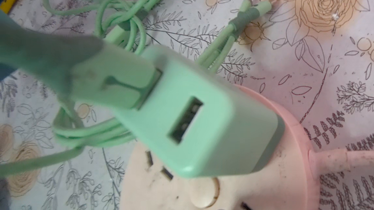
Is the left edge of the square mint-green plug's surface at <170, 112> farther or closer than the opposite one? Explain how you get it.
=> Normal (right, down, forward): (-0.58, -0.17, -0.80)
Result: farther
